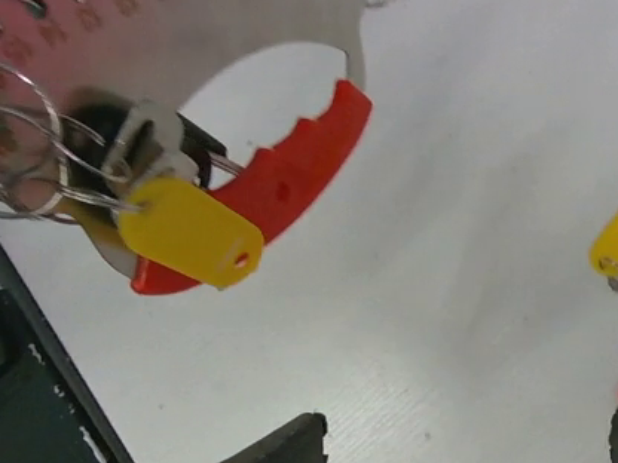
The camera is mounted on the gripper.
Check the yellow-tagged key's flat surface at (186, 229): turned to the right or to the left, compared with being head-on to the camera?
right
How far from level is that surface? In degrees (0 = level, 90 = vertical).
74 deg
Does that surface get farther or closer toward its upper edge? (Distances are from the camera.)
closer
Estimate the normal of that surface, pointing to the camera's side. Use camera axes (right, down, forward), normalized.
x=0.53, y=0.37, z=-0.76
